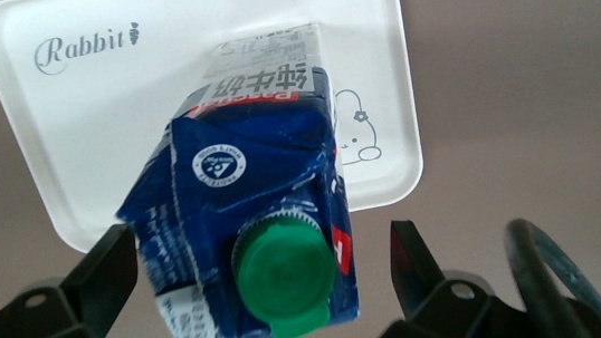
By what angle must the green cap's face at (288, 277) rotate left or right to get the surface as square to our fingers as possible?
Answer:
Turn it left by 7 deg.
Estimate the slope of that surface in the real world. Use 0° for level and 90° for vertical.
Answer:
14 deg.
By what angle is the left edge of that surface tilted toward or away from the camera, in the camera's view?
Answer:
Toward the camera by 8 deg.
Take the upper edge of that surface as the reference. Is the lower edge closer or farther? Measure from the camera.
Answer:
Farther.
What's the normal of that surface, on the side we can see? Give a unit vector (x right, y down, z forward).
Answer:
(0.15, 0.28, -0.95)
